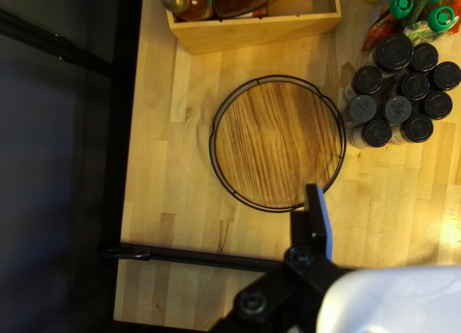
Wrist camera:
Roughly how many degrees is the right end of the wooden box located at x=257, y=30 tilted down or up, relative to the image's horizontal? 8 degrees up
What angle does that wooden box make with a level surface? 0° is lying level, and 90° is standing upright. 6 degrees
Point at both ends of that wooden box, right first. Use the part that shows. x=341, y=18 and x=173, y=43
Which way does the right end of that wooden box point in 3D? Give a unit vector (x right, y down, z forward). [0.98, -0.18, -0.05]
